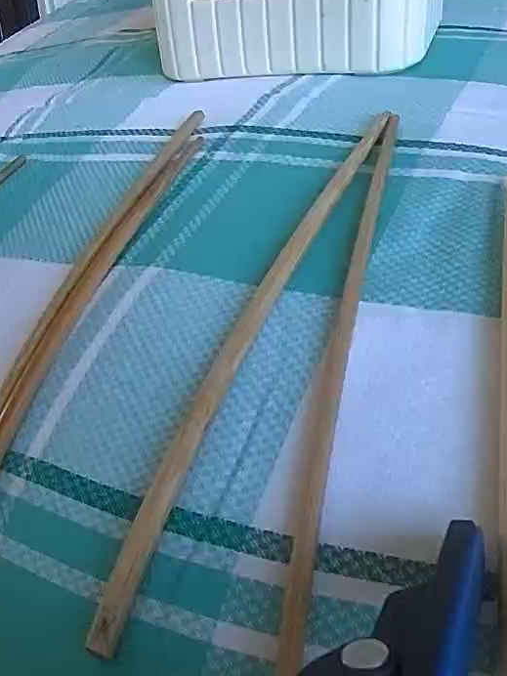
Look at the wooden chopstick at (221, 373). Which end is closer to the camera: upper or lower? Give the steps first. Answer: Ends: upper (389, 113); lower (99, 656)
Axis, lower to upper (right, down, forward): x=0.41, y=-0.71, z=0.58
Result: Lower
